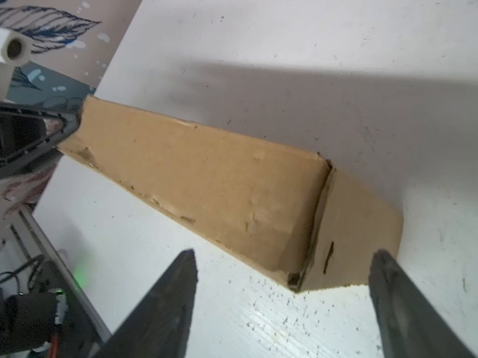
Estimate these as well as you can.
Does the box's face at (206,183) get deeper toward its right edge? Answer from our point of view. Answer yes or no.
no
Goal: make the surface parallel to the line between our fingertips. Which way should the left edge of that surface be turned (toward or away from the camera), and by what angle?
turn it toward the camera by 28°
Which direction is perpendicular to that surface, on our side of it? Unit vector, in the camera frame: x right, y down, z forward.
[-0.58, -0.35, -0.74]
